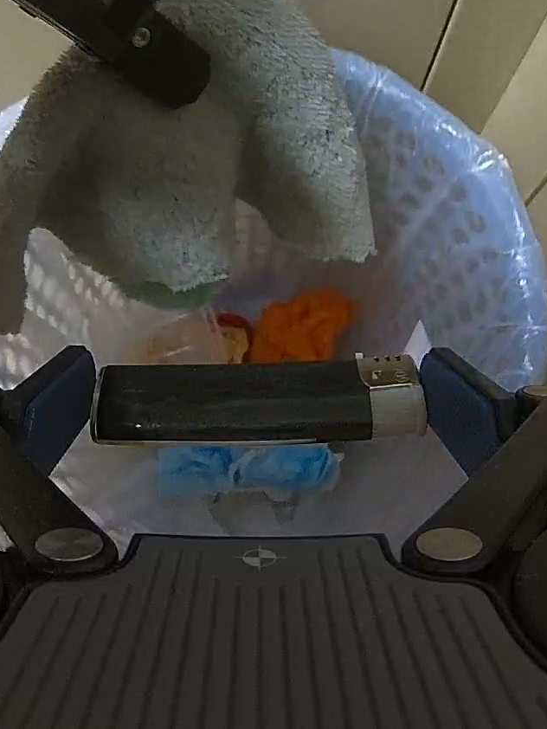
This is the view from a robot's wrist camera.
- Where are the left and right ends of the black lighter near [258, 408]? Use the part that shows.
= [92, 407] and [425, 399]
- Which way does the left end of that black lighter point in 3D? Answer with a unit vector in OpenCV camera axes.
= [-1.00, 0.02, -0.07]
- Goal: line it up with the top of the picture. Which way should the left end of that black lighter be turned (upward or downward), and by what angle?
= turn it 1 degree up
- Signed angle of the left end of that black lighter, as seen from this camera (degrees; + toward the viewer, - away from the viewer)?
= 3
